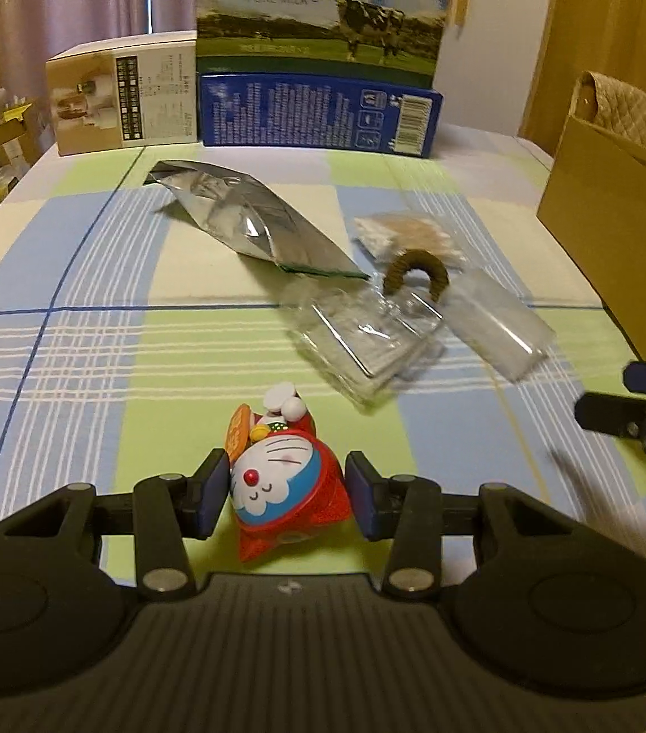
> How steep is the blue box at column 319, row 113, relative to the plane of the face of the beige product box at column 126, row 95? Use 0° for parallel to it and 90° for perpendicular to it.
4 deg
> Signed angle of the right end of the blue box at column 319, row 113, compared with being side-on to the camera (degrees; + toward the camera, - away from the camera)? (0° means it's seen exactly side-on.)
-8
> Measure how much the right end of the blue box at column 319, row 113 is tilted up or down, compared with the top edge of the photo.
down by 4 deg
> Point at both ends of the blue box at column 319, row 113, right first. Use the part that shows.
column 439, row 127 and column 198, row 111
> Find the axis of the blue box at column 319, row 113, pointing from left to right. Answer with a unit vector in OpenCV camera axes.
(0.99, -0.01, 0.16)
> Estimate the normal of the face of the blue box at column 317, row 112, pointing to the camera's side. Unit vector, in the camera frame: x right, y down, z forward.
(0.11, 0.75, -0.65)
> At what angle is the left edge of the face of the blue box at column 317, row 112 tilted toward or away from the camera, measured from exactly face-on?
toward by 7 deg
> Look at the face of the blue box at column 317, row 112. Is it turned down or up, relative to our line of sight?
down
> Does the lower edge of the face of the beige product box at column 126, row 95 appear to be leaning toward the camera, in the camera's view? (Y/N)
N
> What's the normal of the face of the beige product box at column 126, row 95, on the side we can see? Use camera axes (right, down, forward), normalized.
(0.18, 0.76, -0.62)
